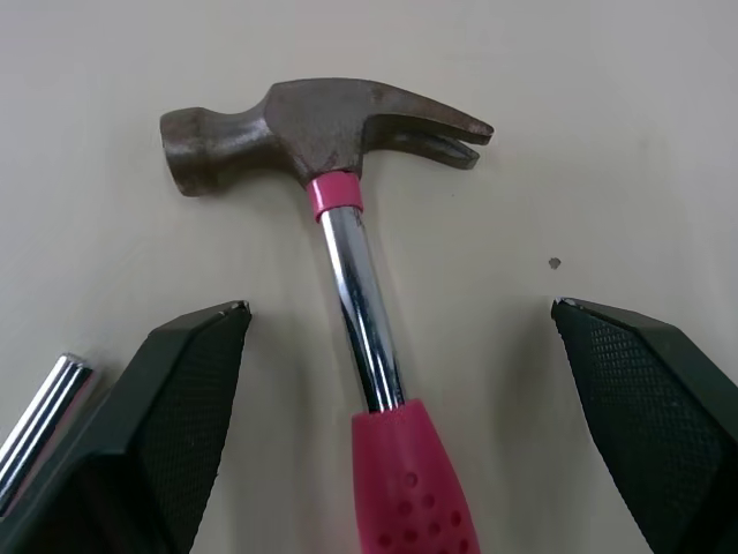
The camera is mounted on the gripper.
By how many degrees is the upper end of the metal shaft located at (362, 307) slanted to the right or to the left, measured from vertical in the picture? 15° left.
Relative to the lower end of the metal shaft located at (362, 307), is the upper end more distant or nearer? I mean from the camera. More distant.
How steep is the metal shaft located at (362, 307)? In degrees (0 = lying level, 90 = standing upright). 3°.
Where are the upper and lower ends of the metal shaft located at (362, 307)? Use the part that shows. (335, 208) and (389, 409)
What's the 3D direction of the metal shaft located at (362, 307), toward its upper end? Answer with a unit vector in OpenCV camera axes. x=-0.26, y=-0.94, z=0.23
